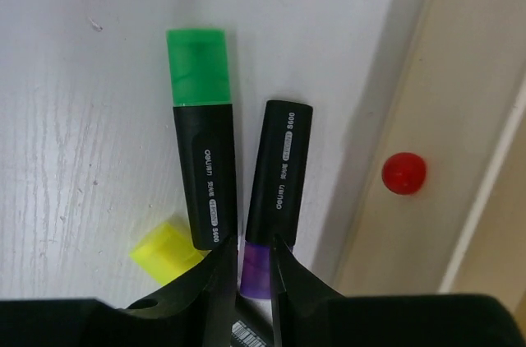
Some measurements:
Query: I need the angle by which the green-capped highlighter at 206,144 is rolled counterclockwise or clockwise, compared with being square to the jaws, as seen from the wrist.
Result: 1° counterclockwise
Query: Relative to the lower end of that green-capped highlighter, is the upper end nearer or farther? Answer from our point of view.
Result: nearer
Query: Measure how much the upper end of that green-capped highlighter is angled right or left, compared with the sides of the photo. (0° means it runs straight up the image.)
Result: 5° left
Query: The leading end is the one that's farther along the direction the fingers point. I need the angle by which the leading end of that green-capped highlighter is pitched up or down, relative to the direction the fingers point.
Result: 58° up
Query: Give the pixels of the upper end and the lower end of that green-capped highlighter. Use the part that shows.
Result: 196,29 and 215,248
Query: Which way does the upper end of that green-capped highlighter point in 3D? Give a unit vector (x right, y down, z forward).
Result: (-0.03, -0.97, -0.24)
